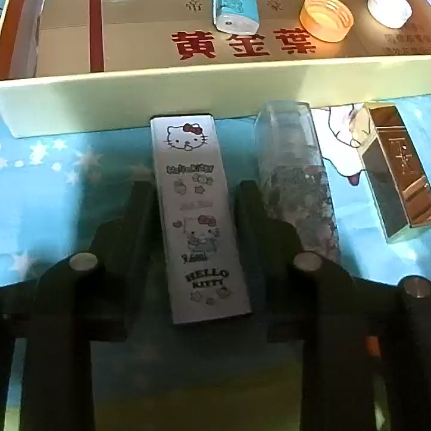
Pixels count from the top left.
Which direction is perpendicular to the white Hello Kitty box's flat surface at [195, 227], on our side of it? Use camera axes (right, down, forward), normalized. x=0.16, y=-0.36, z=-0.92
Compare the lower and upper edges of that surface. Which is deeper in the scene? The upper edge
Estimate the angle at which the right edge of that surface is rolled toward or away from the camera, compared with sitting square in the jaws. 6 deg away from the camera
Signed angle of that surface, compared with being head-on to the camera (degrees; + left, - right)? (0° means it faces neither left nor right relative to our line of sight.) -7
